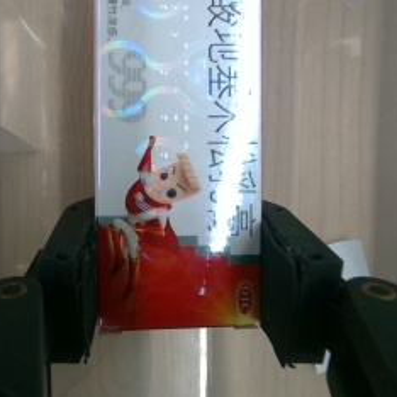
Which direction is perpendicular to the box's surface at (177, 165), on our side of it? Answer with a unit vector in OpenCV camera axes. [0.17, -0.01, -0.99]
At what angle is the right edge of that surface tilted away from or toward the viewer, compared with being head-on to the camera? 6 degrees away from the viewer
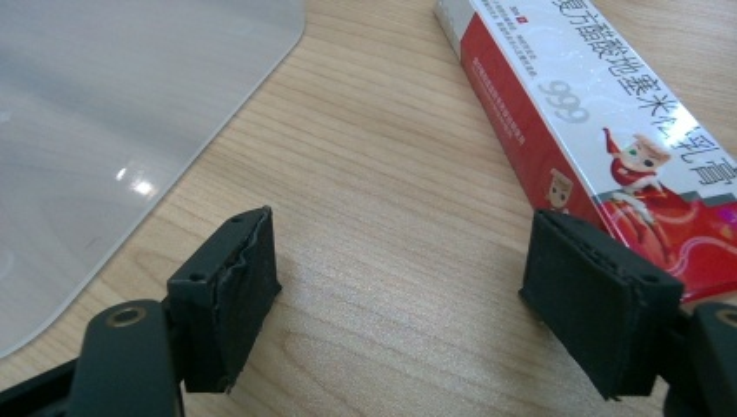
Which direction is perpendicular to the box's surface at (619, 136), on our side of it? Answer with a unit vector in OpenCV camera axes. [-0.05, -0.50, -0.87]
